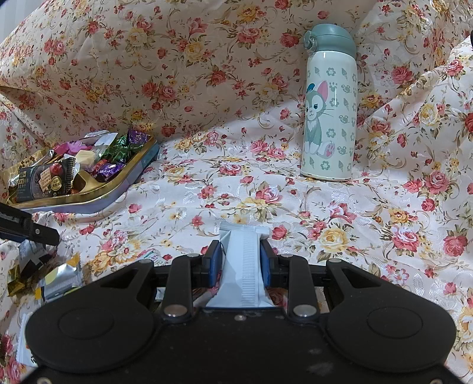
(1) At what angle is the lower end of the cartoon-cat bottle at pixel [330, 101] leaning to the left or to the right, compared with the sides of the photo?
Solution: 0 degrees.
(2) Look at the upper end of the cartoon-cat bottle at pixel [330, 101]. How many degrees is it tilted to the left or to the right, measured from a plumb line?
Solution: Left by 2 degrees.
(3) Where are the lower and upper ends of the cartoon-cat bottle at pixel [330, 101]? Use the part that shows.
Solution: [327, 180] and [326, 23]
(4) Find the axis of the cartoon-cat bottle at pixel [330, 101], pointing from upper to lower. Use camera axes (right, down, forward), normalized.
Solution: x=-0.01, y=0.97, z=0.24
